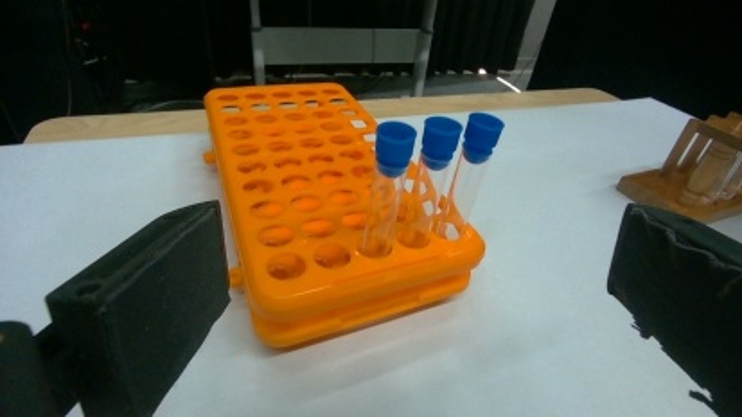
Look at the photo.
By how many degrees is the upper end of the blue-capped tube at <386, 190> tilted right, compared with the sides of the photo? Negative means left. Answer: 10
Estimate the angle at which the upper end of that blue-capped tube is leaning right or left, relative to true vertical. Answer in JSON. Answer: {"direction": "right", "degrees": 2}
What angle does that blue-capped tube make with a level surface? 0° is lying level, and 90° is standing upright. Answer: 85°.
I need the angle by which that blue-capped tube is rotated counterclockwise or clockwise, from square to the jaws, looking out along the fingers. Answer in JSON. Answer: {"direction": "clockwise", "degrees": 8}
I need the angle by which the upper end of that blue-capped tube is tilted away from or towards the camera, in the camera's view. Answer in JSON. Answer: {"direction": "towards", "degrees": 41}
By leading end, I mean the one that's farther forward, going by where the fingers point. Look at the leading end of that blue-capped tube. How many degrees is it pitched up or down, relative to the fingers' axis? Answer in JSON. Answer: {"direction": "down", "degrees": 66}
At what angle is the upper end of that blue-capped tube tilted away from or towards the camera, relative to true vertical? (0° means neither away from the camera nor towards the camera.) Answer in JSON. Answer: {"direction": "towards", "degrees": 5}
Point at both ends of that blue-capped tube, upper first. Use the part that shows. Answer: <398, 122> and <374, 257>
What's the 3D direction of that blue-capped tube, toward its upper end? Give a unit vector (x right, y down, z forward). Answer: (0.11, -0.73, -0.68)
